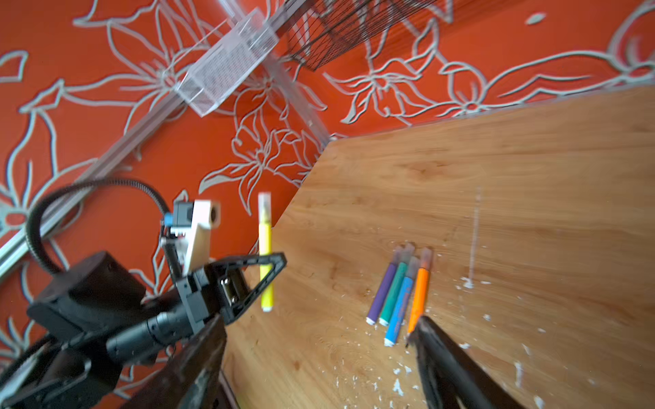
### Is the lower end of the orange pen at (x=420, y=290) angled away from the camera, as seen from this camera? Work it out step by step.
Ends: lower (x=412, y=335); upper (x=428, y=249)
Axis, upper to lower (right, down, forward): (-0.40, 0.78, -0.49)
Result: No

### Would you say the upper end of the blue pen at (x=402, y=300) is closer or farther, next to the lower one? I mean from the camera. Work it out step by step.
Ends: upper (x=416, y=257); lower (x=388, y=347)
Axis, lower to upper (right, down, forward): (0.45, -0.79, 0.41)
Result: Farther

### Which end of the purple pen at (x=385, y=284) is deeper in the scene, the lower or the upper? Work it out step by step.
Ends: upper (x=400, y=246); lower (x=369, y=324)
Axis, lower to upper (right, down, forward): (0.49, -0.77, 0.40)
Result: Upper

